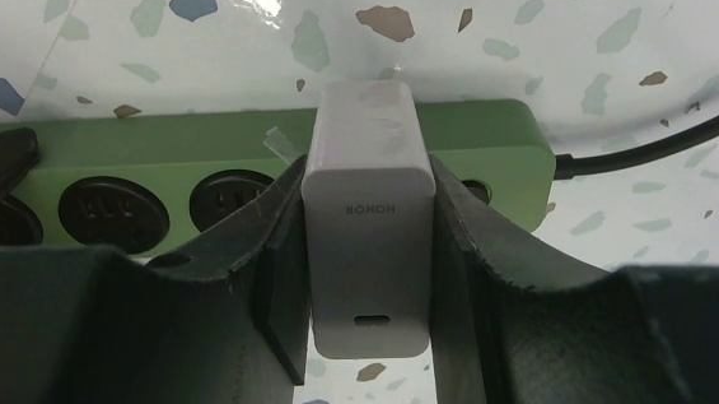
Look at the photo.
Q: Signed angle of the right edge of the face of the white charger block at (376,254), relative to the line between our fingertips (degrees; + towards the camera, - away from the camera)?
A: -1
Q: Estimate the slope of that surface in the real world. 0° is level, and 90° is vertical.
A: 14 degrees
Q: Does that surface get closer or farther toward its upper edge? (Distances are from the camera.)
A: Closer
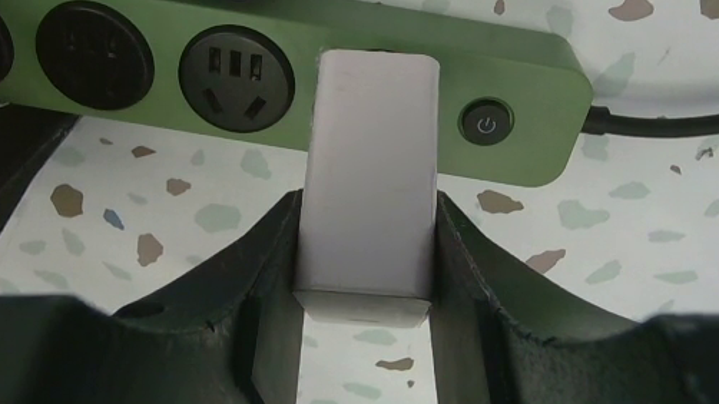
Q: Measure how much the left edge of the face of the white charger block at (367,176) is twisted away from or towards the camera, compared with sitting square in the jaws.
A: 0 degrees
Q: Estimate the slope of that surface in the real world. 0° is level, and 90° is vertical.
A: 54 degrees
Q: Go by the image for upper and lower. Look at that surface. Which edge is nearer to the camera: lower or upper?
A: The lower edge
